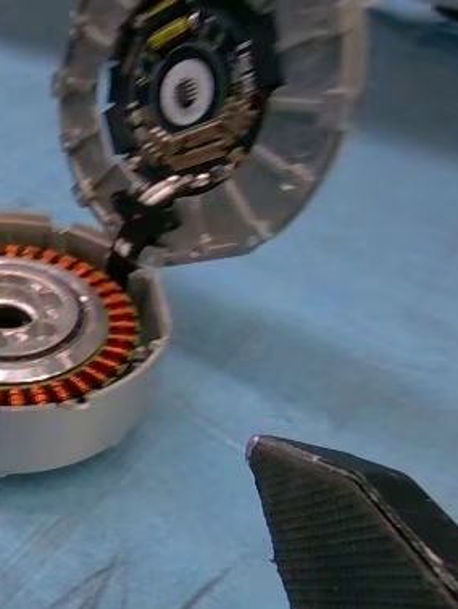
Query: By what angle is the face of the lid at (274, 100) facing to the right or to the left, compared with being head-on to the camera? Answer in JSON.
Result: {"direction": "left", "degrees": 32}
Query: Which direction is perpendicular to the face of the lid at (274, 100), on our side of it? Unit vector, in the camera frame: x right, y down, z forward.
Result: [-0.57, 0.18, -0.80]
